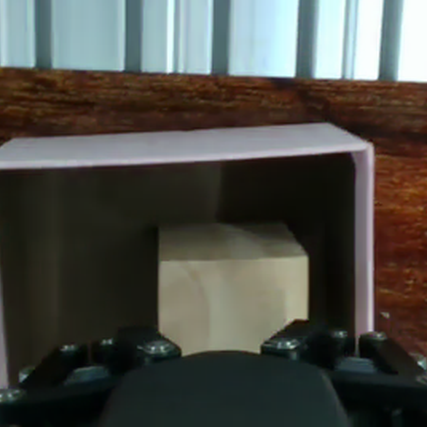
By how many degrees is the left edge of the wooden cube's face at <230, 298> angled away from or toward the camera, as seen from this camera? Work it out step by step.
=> Normal (right, down, forward): (0.06, 0.21, -0.98)
Result: Toward by 5 degrees.
